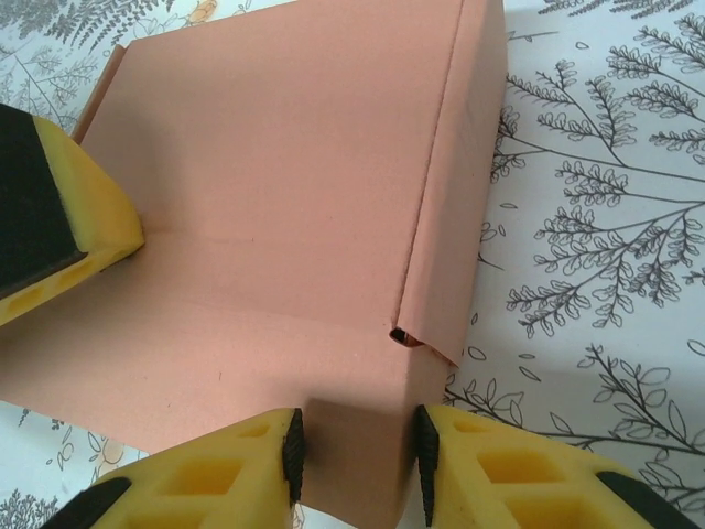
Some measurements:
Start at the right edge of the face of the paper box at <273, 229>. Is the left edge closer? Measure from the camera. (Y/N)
N
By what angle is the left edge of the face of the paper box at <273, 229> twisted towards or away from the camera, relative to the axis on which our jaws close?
23 degrees away
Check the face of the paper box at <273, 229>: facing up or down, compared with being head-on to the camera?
up
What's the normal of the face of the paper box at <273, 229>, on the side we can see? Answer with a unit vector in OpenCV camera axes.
[-0.41, -0.28, -0.87]
